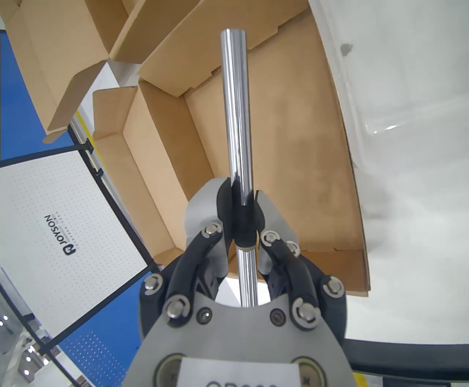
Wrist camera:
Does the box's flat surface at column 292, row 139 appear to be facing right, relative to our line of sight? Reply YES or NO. NO
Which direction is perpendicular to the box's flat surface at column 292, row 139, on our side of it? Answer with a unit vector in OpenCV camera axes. (-0.47, 0.37, -0.80)
